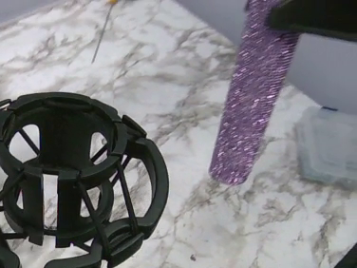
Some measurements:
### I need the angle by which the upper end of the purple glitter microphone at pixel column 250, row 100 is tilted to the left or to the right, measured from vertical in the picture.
right by 15 degrees

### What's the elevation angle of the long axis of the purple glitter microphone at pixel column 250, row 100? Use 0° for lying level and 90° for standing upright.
67 degrees

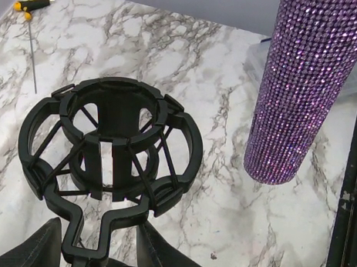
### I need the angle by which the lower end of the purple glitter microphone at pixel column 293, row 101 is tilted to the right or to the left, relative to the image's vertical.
left by 20 degrees

